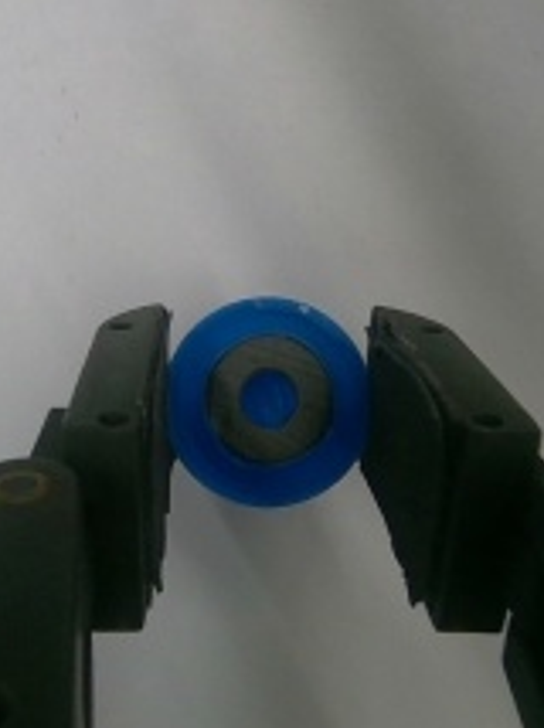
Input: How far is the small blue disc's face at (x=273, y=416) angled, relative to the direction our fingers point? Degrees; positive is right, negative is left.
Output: -1
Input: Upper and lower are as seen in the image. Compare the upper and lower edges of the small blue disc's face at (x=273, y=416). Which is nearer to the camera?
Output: The upper edge
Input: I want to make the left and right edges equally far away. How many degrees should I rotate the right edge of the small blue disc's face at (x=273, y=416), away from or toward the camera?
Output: Turn it 4° toward the camera
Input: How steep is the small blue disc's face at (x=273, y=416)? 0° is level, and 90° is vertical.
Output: 8°
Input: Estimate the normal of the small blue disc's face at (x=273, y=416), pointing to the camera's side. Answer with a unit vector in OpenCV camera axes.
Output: [0.07, 0.08, -0.99]
